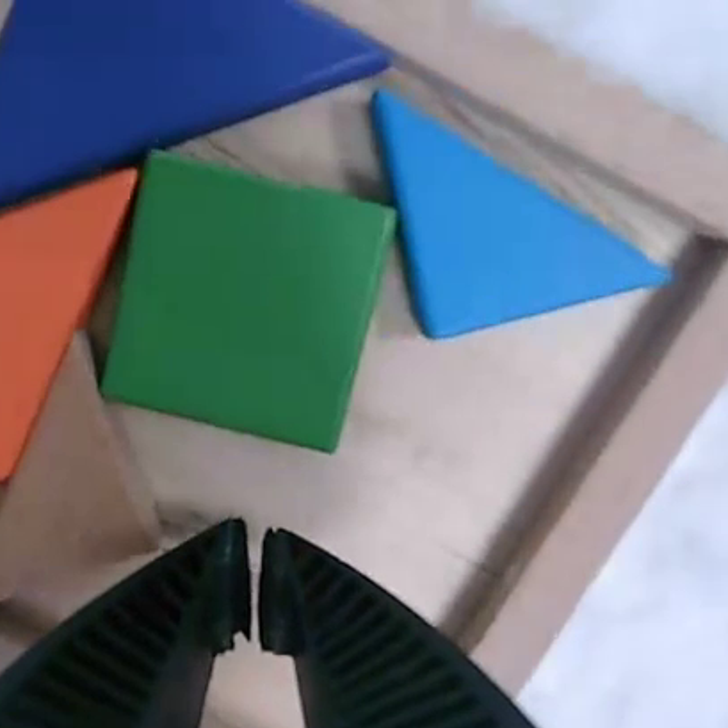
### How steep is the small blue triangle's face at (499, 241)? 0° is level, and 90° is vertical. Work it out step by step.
Normal (right, down, forward): x=0.10, y=0.09, z=-0.99
Up: x=0.05, y=0.15, z=-0.99
Result: 4°.

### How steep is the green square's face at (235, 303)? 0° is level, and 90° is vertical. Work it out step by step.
Normal (right, down, forward): x=0.00, y=0.13, z=-0.99
Up: x=0.05, y=0.15, z=-0.99
Result: 3°.

